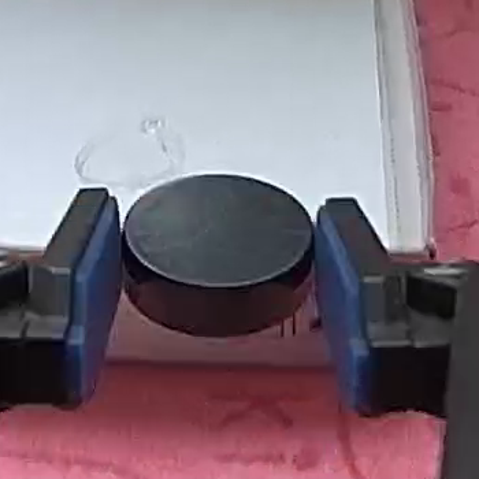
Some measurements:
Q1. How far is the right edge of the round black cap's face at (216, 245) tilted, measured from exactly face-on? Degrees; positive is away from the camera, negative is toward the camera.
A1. 2

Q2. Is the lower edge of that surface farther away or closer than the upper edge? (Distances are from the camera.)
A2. closer

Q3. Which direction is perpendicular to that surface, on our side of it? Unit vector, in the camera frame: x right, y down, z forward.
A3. x=0.04, y=-0.78, z=-0.63

